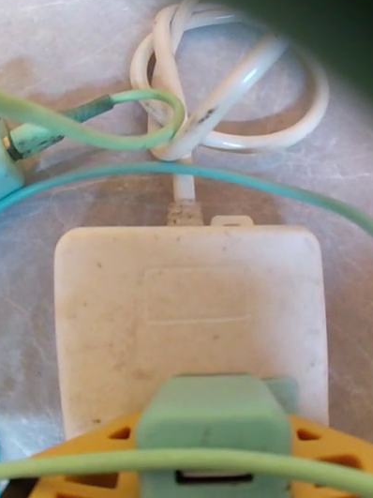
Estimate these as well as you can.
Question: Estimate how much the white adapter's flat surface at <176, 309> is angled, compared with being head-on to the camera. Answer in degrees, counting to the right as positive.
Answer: 5

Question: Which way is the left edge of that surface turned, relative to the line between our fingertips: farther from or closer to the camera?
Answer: closer to the camera

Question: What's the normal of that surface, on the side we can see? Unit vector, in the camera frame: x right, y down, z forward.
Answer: (0.12, -0.16, -0.98)

